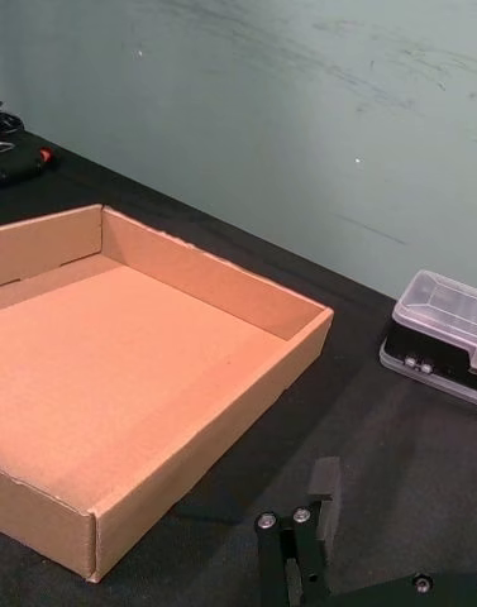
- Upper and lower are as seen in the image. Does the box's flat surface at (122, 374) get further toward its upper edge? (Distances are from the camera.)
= yep
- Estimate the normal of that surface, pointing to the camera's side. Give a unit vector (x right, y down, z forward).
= (0.15, -0.84, -0.52)
